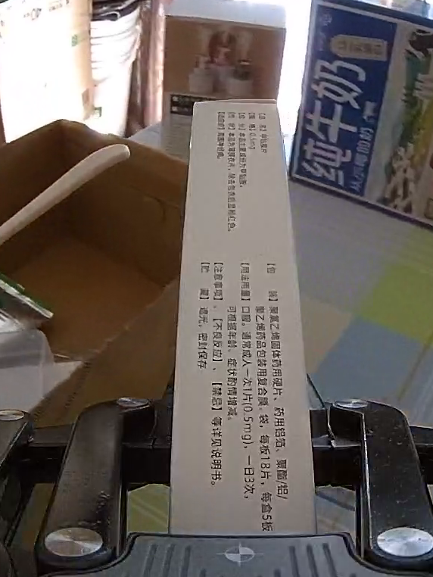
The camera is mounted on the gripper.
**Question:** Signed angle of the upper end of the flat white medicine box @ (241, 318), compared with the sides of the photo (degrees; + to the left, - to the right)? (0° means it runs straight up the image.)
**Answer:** 1

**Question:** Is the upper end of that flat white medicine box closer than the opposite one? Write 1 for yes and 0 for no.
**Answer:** 0

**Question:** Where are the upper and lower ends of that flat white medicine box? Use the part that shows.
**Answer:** (235, 100) and (246, 535)

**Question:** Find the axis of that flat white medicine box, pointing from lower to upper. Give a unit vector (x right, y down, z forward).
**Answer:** (0.01, -0.82, 0.57)

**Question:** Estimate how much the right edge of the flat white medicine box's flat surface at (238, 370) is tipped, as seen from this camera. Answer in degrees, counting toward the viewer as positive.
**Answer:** 1

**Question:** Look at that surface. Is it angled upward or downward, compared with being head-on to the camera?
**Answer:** Up.

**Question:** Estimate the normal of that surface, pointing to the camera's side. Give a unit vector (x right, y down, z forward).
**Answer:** (-0.04, -0.57, -0.82)

